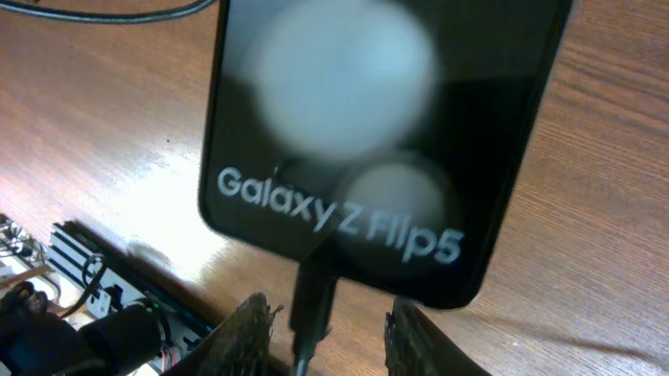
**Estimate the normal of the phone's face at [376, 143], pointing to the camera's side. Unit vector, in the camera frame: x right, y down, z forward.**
[-0.28, 0.11, -0.95]

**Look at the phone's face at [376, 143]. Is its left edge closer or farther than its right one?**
farther

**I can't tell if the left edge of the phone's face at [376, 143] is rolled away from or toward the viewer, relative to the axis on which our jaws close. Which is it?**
away

